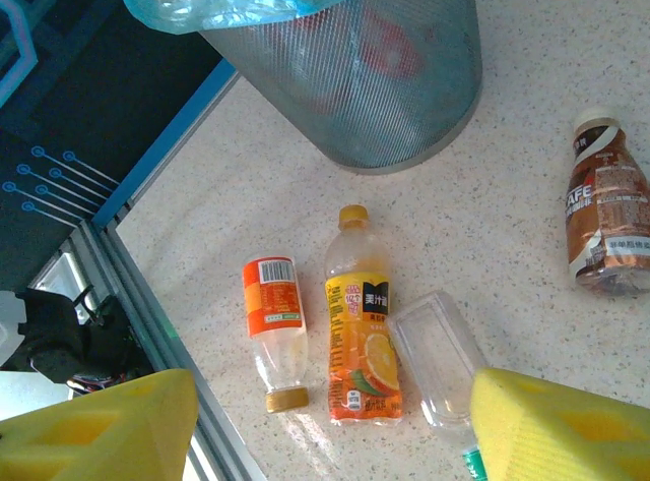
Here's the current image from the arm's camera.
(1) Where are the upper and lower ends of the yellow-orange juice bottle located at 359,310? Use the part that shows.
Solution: 351,205 and 367,425
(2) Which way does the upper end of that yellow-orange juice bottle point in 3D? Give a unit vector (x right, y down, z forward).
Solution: x=-0.03, y=-0.87, z=0.49
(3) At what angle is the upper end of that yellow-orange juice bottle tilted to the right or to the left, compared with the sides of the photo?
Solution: Left by 4 degrees.
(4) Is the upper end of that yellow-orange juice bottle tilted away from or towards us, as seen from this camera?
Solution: Away.
